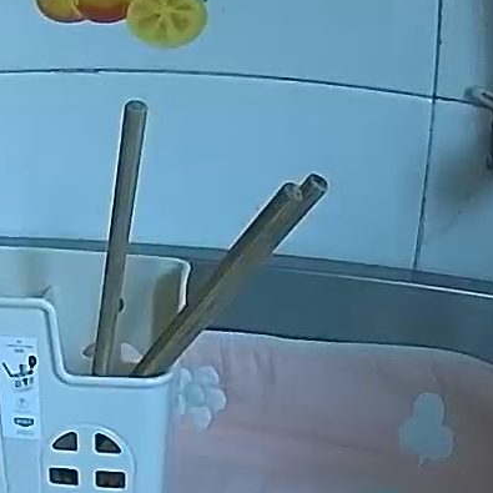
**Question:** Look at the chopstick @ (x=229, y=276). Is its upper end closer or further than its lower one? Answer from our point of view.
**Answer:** closer

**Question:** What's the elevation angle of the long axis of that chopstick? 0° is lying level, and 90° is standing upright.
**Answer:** 54°

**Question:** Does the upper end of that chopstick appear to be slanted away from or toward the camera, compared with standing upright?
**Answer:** toward

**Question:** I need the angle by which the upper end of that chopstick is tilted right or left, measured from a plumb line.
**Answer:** right by 30°

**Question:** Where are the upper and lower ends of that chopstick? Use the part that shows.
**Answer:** (x=317, y=172) and (x=140, y=381)

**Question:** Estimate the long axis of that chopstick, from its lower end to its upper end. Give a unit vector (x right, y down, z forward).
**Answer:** [0.53, -0.63, -0.57]

